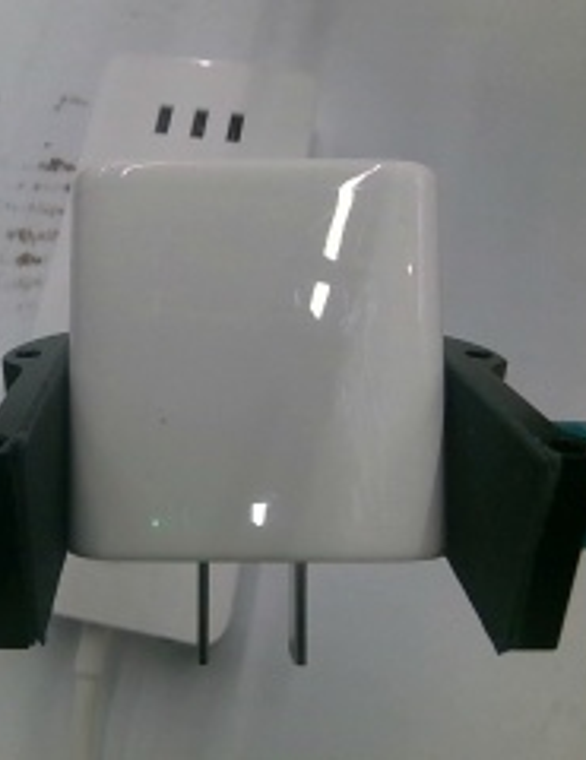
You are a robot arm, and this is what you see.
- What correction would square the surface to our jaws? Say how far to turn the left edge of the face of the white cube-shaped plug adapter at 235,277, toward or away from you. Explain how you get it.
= Normal (right, down, forward): [0.07, -0.10, -0.99]
Line between the fingertips: [0.99, 0.00, 0.16]
Result: Turn it 5 degrees toward me
